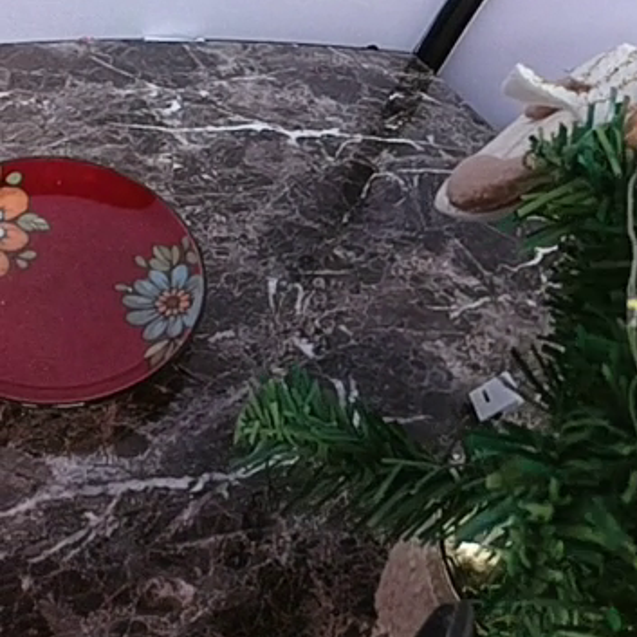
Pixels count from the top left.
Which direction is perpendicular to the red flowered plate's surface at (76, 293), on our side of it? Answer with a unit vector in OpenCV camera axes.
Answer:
[0.32, -0.63, -0.70]
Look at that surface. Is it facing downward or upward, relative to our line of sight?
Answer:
up
